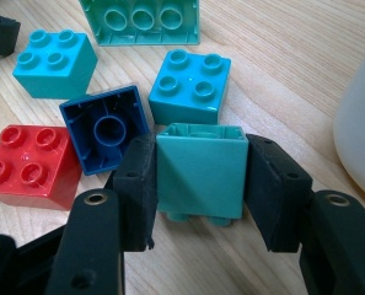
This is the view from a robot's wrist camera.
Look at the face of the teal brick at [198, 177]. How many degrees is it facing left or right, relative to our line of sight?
3 degrees left
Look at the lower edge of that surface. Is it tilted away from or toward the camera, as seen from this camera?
away from the camera
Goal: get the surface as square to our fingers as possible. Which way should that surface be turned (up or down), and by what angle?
turn it 3 degrees down
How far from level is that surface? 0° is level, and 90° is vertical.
43 degrees
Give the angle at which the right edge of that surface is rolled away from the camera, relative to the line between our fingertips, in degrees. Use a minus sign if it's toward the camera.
-7
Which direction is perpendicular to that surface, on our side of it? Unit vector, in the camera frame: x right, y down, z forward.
(-0.11, 0.25, -0.96)
